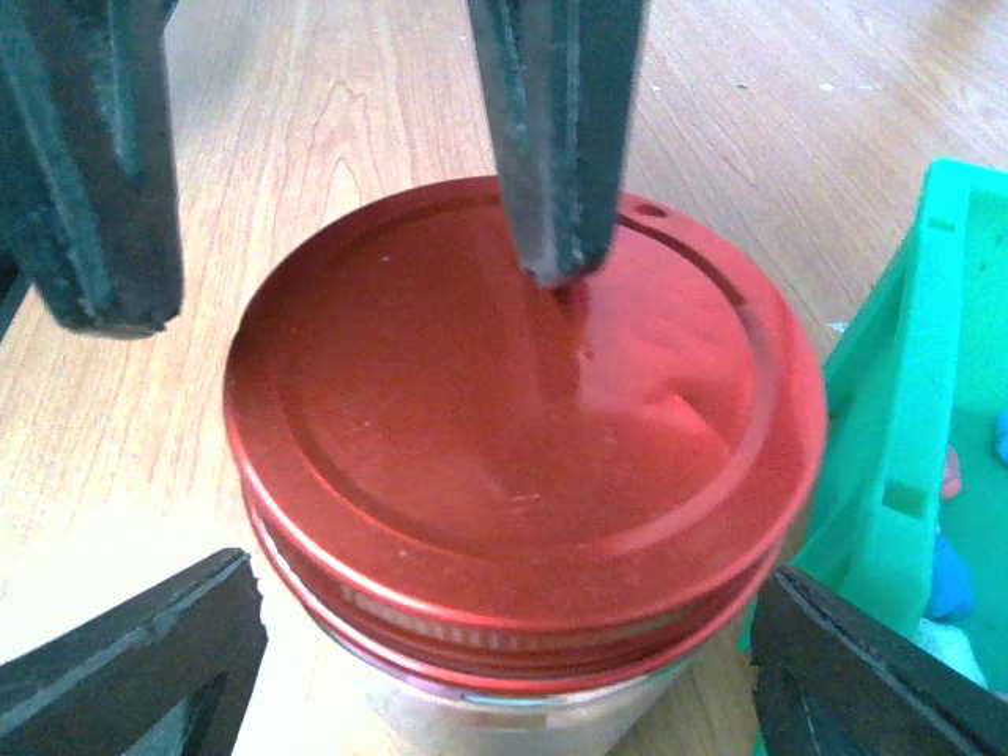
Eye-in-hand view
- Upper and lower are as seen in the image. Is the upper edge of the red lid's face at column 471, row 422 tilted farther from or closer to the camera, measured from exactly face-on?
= Farther
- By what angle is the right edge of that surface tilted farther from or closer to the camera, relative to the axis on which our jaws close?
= Farther by 2 degrees
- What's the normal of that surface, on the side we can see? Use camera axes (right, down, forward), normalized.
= x=0.02, y=-0.59, z=-0.81
